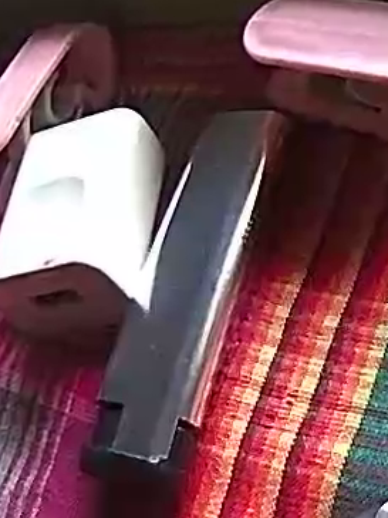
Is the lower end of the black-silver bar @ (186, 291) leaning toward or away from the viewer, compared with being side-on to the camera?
toward the viewer
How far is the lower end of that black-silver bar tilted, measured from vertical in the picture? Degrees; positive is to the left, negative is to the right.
18
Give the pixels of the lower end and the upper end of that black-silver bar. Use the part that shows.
(133, 482) and (255, 103)
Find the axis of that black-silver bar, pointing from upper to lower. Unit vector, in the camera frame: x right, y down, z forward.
[-0.32, 0.85, -0.42]
